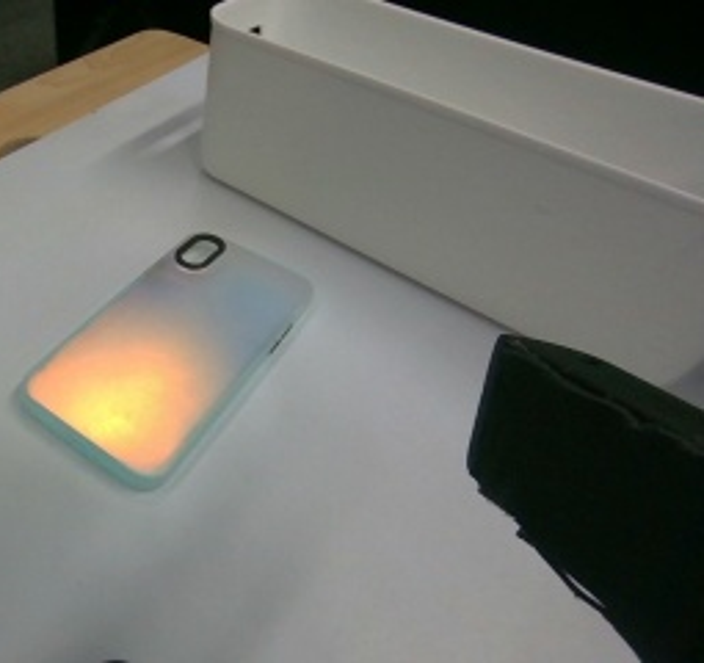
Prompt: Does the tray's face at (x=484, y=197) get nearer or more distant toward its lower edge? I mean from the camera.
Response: More distant

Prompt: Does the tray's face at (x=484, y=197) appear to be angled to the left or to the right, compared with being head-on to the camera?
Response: Left

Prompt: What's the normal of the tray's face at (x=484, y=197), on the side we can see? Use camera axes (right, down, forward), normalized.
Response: x=-0.45, y=0.58, z=-0.67

